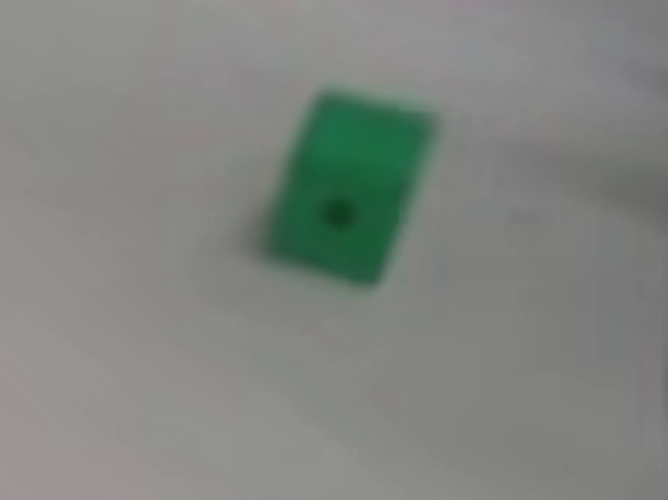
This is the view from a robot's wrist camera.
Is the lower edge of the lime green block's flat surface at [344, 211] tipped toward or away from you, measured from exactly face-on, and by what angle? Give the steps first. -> Normal (right, down, forward): [-0.08, 0.57, -0.82]
Result: 33° away from me
